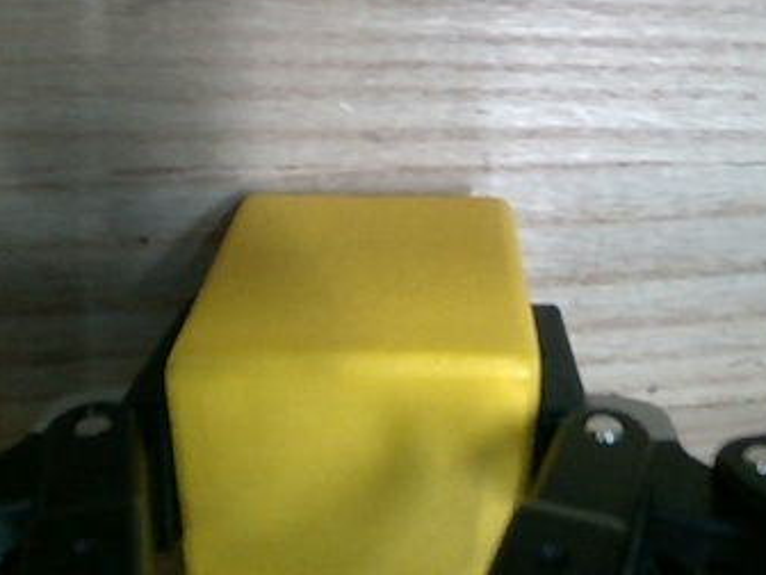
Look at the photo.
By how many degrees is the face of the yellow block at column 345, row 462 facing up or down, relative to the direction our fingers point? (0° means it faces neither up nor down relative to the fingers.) down by 7 degrees
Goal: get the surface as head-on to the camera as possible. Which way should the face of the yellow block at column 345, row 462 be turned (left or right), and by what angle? turn it right by 4 degrees
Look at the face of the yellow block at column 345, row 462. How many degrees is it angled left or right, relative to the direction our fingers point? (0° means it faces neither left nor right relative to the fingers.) right by 1 degree
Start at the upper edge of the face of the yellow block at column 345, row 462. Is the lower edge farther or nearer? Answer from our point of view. farther
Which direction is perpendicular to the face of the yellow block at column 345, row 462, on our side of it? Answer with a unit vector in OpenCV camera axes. [-0.03, 0.50, -0.86]
